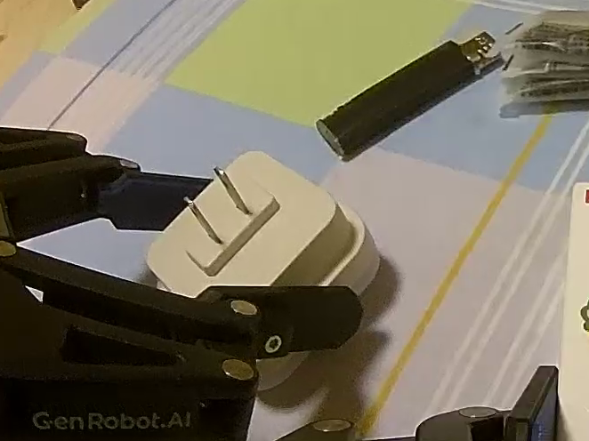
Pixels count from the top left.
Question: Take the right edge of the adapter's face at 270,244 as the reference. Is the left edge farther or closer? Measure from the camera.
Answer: farther

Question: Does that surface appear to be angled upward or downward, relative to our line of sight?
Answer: up

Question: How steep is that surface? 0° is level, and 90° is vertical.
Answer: 3 degrees

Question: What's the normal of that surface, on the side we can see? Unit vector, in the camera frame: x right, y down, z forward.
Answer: (-0.38, -0.62, -0.69)

